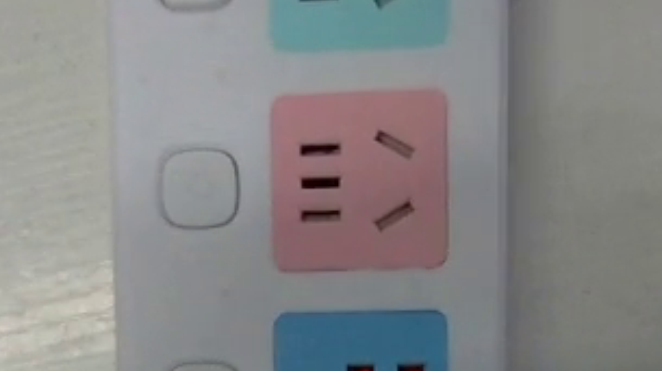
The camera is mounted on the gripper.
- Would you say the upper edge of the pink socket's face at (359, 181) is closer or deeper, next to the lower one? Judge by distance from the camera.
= Deeper.
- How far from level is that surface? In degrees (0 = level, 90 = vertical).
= 1 deg.
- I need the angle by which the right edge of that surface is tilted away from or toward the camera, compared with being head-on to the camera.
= Away from the camera by 4 deg.
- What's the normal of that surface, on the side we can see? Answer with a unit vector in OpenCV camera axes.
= [0.03, -0.23, -0.97]
